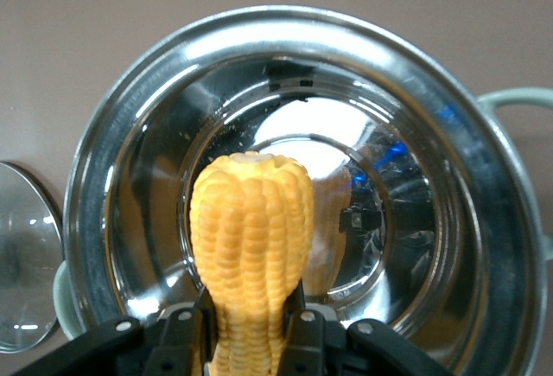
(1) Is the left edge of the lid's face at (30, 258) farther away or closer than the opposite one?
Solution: Farther away
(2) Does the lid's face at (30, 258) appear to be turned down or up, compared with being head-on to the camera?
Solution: Down
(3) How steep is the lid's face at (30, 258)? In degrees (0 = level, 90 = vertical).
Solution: 9 deg
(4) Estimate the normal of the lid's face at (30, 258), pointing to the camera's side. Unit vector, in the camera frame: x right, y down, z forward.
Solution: (-0.17, 0.09, -0.98)
